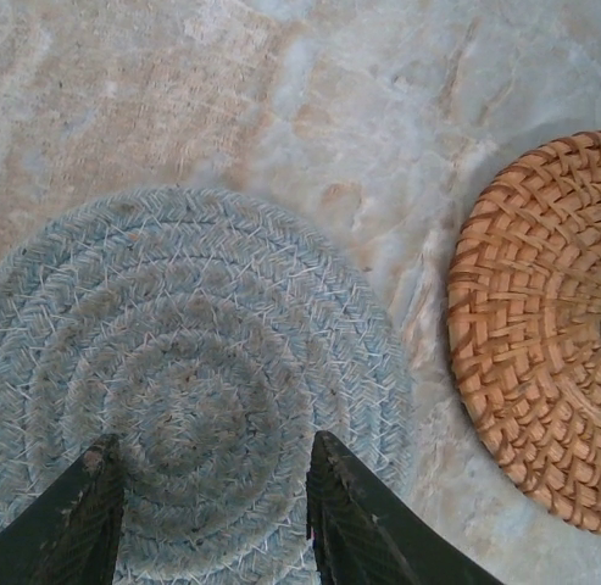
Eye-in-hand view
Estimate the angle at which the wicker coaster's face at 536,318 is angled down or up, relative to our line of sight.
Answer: 4 degrees up.
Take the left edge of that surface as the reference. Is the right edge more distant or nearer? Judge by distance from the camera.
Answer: More distant.
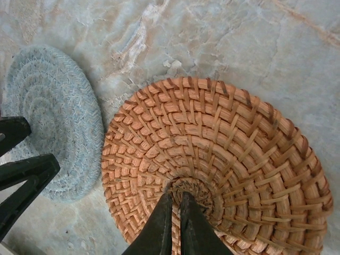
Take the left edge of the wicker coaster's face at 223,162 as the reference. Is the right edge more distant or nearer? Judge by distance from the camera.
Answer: Nearer.
